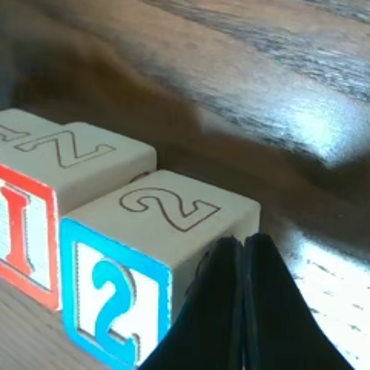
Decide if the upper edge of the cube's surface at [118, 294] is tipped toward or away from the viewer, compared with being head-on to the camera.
toward

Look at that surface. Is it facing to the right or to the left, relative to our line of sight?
left

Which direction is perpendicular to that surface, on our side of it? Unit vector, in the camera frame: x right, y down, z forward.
x=-0.61, y=0.32, z=-0.73

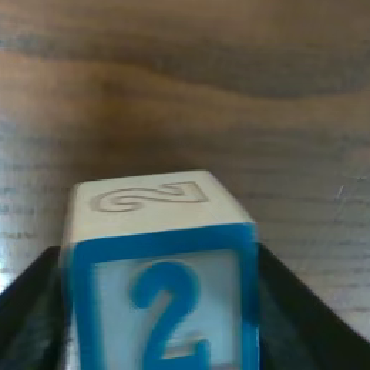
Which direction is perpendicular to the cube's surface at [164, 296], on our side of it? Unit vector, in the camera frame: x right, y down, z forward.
x=0.18, y=0.23, z=-0.96

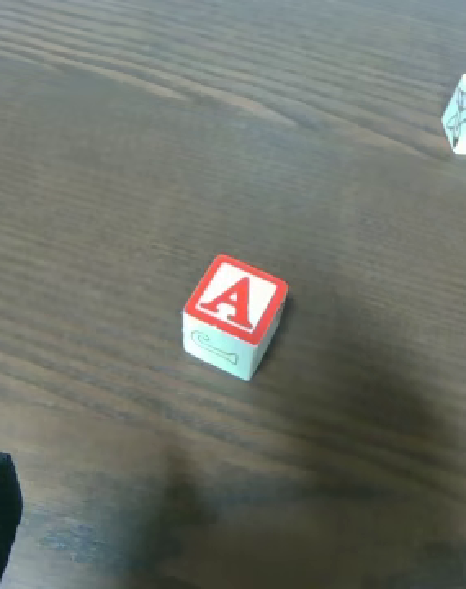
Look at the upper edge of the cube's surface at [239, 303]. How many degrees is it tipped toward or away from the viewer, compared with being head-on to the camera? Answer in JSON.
{"direction": "away", "degrees": 31}

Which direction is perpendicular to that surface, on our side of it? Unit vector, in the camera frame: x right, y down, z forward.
x=0.06, y=-0.53, z=-0.85

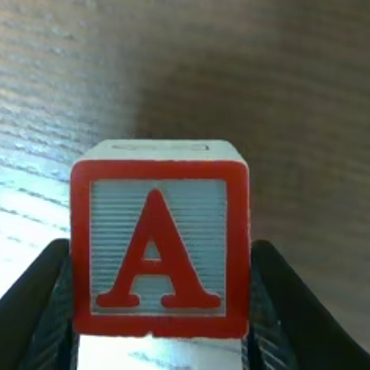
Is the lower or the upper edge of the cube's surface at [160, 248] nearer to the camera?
upper

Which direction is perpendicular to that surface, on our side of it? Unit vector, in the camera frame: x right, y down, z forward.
x=0.07, y=0.16, z=-0.99

